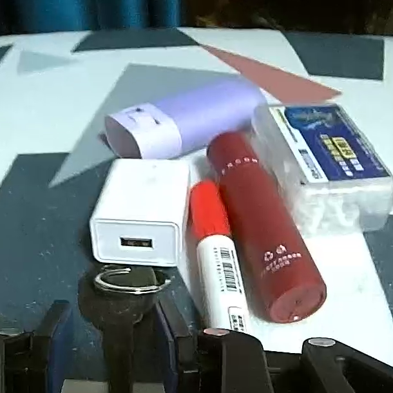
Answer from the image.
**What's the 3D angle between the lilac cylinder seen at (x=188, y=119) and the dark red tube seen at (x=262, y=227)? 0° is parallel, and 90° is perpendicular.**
64°.

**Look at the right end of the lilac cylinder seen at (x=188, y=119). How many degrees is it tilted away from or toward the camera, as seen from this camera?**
32° away.

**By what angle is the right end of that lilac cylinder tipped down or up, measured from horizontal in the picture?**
20° up.

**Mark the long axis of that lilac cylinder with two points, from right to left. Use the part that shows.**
(x=267, y=91) and (x=109, y=149)

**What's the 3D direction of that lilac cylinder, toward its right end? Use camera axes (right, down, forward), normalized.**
[0.80, -0.37, 0.47]

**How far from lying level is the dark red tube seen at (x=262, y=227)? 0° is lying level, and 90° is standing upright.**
2°.

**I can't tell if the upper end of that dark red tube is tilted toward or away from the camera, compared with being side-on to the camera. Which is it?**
Away.

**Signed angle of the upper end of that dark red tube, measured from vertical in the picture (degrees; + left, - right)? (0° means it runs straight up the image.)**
21

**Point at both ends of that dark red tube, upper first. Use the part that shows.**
(x=223, y=133) and (x=297, y=322)

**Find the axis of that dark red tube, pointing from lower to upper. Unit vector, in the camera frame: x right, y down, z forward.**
[-0.18, -0.64, 0.75]

